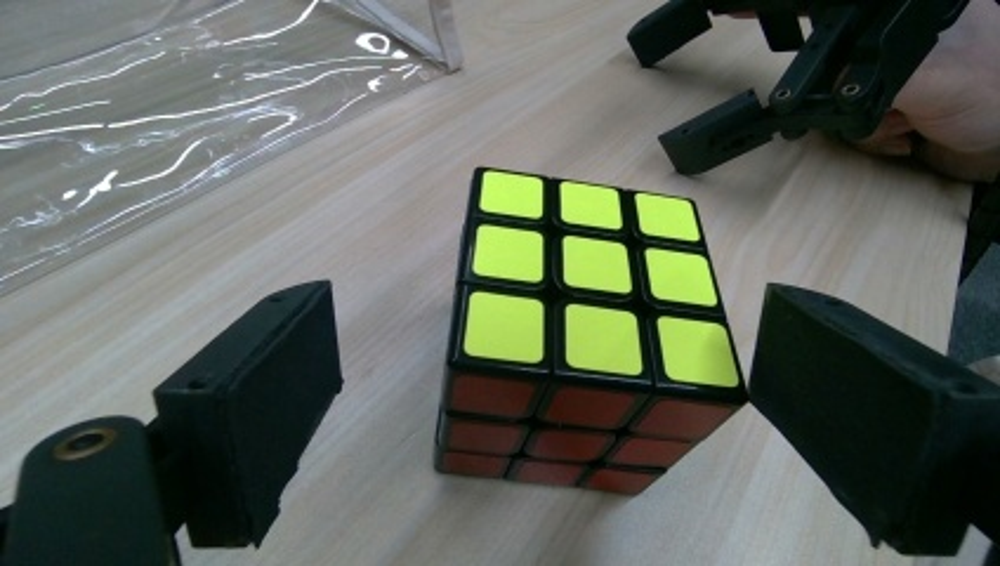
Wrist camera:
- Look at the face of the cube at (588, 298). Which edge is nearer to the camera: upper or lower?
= Lower.
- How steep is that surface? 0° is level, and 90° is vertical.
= 2°.
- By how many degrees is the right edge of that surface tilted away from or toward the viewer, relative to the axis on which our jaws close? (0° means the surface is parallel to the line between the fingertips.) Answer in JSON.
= {"direction": "away", "degrees": 9}
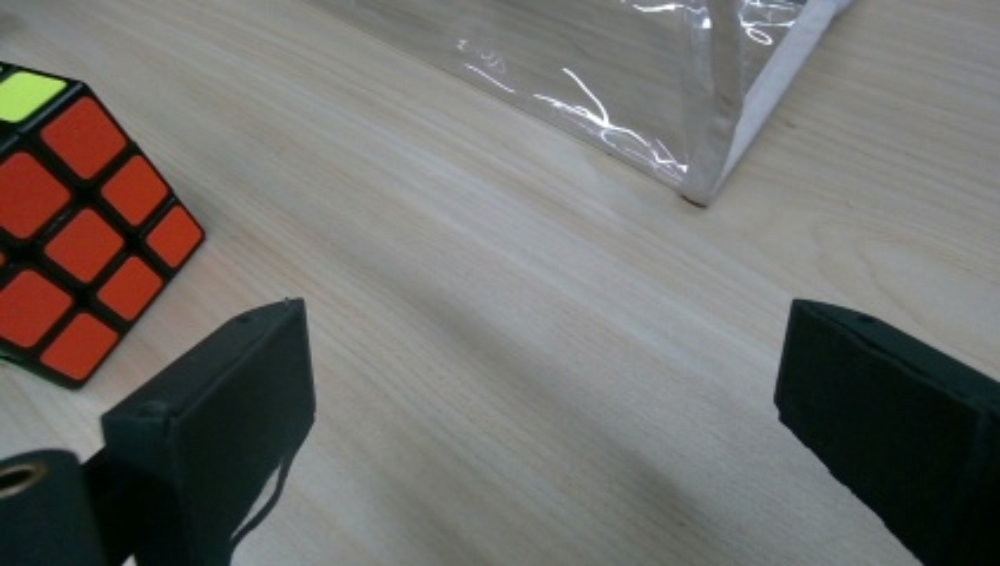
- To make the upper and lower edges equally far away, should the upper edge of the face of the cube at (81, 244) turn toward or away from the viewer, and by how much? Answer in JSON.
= {"turn": "away", "degrees": 16}
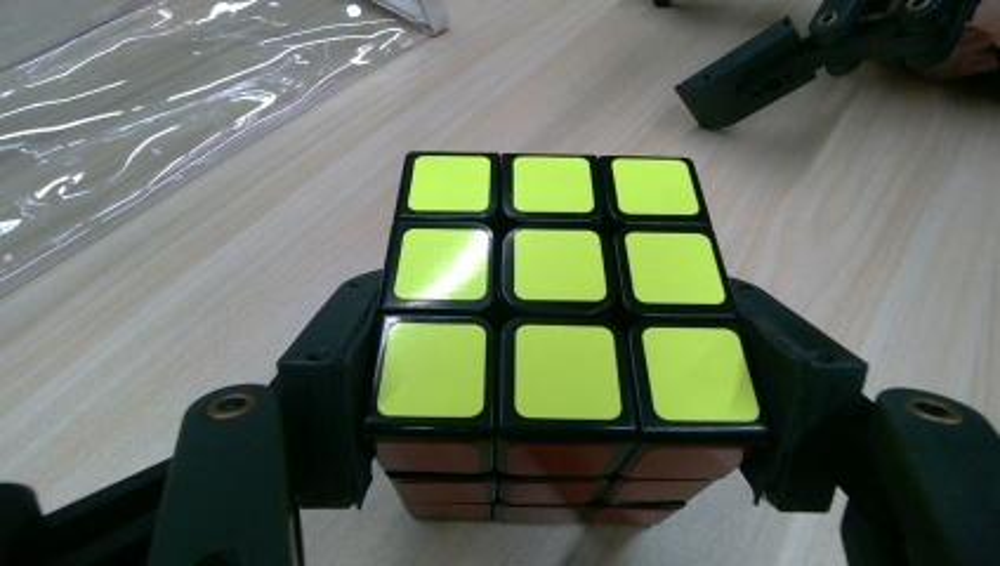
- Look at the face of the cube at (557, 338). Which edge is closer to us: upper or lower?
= Lower.
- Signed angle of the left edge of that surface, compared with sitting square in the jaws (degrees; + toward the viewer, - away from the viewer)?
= 1
